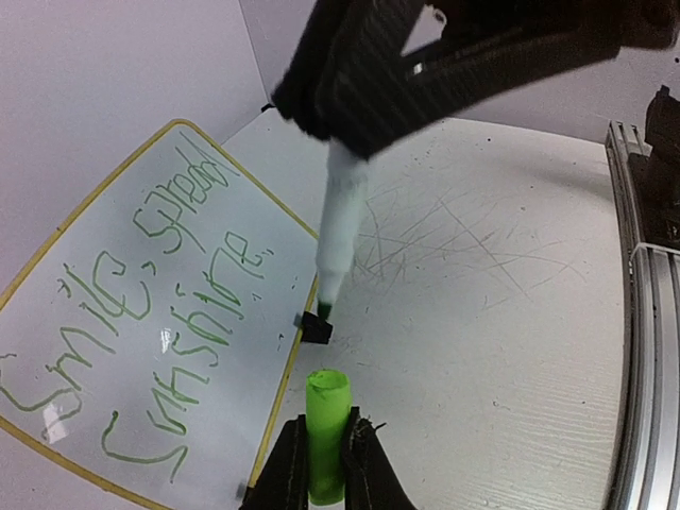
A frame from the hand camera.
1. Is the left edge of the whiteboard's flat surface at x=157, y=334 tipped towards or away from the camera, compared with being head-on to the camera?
Towards the camera.
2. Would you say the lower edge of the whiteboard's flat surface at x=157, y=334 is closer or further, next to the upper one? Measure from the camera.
Closer.
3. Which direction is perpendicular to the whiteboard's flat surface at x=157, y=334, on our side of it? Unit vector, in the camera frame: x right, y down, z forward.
[0.72, -0.37, -0.59]
